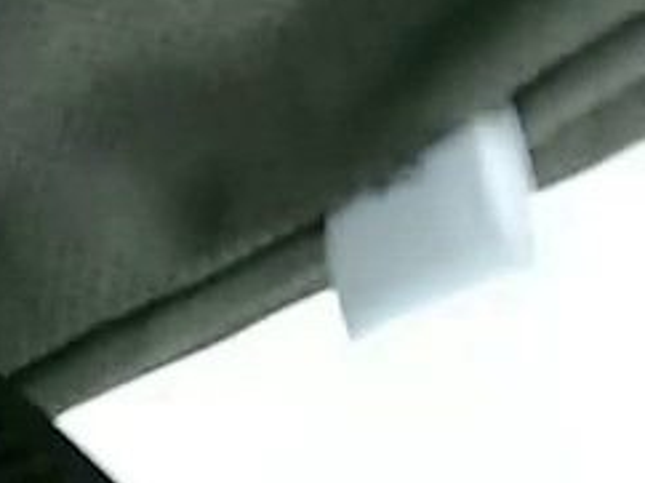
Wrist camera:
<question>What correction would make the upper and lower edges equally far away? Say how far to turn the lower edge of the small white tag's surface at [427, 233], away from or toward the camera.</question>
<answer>Turn it away from the camera by 4 degrees</answer>
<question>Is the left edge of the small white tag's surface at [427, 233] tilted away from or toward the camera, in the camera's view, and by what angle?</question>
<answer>Away from the camera by 7 degrees</answer>
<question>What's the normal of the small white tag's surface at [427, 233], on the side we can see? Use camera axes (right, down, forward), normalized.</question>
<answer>[-0.20, -0.06, -0.98]</answer>
